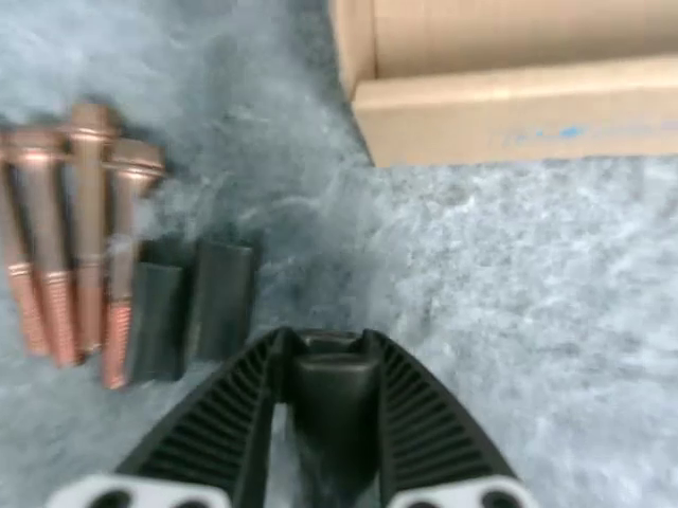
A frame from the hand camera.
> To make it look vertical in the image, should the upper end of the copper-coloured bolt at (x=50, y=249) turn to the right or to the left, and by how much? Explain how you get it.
Ends: upper (x=33, y=128); lower (x=66, y=366)
Result: Turn it right by 8°.
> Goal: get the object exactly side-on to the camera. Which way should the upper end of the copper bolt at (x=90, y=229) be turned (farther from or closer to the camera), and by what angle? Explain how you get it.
Ends: upper (x=89, y=103); lower (x=90, y=351)
Axis, lower to upper (right, down, forward): (0.04, -1.00, -0.08)
Result: Turn it farther from the camera by 3°.
